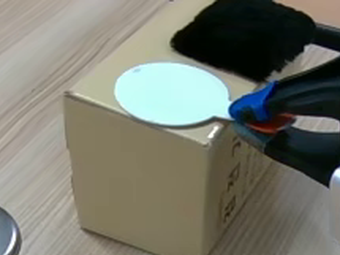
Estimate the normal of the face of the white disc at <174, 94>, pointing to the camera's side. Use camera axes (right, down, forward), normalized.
[0.02, -0.82, -0.58]
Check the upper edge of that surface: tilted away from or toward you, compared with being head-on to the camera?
Away from me
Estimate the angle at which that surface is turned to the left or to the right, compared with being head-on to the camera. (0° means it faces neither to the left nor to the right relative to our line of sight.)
3° to the right
